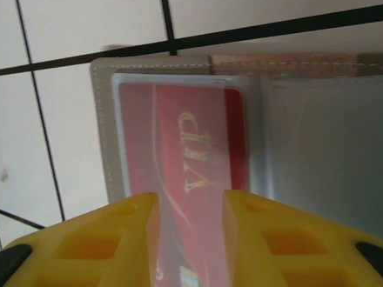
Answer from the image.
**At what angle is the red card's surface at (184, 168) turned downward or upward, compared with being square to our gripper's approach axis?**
up by 14 deg

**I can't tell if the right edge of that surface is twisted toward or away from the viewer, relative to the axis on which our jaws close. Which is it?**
toward

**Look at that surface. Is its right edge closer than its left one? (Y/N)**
Y

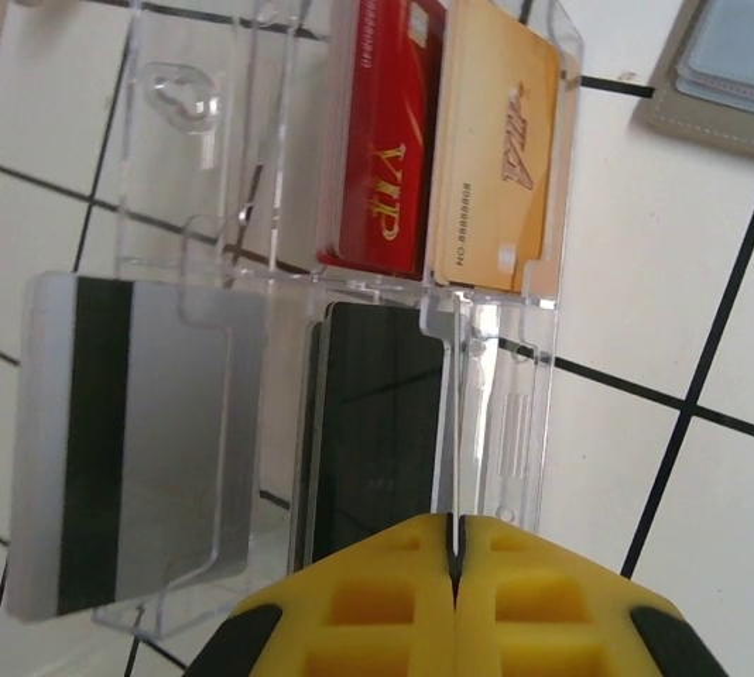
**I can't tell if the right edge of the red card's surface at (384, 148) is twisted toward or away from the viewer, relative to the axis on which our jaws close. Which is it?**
away

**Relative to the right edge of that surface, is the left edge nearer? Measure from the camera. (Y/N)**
Y

